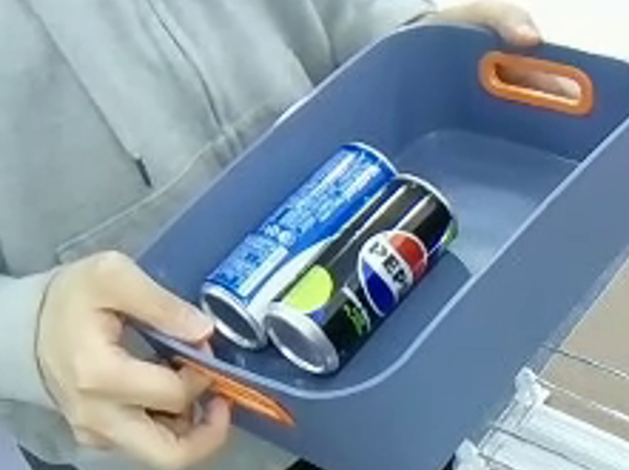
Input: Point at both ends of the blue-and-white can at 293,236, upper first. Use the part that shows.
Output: 379,152 and 210,324
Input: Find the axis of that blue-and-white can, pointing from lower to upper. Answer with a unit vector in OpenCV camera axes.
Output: (0.63, -0.65, 0.43)
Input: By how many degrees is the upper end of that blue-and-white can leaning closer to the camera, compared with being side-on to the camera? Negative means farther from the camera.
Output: -25
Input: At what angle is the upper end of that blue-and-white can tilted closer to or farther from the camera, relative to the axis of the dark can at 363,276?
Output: closer to the camera by 3°
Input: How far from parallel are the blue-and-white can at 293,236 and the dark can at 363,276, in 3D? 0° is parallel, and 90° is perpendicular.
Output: 3°
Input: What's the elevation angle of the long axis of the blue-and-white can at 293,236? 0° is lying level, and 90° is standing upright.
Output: 0°
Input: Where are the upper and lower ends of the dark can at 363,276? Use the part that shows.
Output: 441,196 and 286,357
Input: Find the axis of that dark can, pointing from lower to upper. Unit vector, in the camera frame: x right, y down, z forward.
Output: (0.63, -0.62, 0.47)
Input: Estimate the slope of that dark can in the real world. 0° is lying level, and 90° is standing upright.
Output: 2°
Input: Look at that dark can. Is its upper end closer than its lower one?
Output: no
